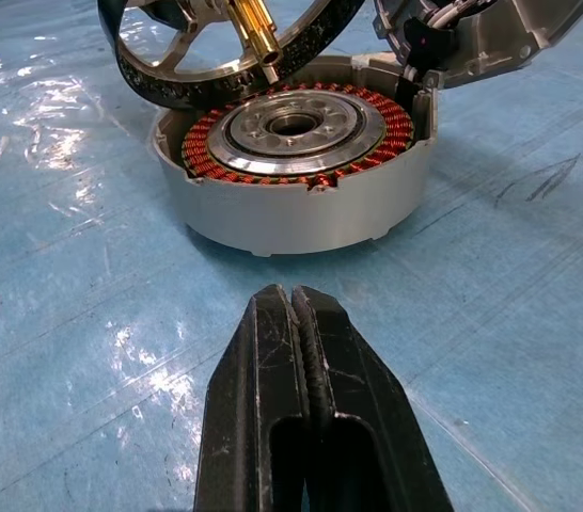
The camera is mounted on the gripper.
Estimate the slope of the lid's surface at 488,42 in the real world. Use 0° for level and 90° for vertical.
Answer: 78°
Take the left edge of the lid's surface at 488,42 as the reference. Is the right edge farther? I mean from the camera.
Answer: no
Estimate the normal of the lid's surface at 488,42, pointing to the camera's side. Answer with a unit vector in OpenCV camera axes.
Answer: [-0.86, 0.24, -0.45]
